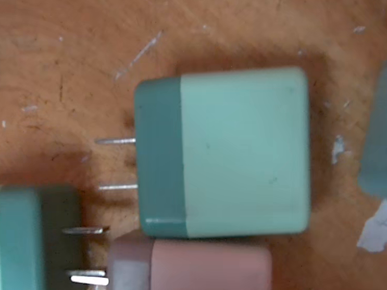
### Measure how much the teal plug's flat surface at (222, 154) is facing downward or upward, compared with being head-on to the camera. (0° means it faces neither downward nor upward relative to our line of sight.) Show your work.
Normal (right, down, forward): x=-0.15, y=-0.11, z=-0.98
Result: 5 deg upward

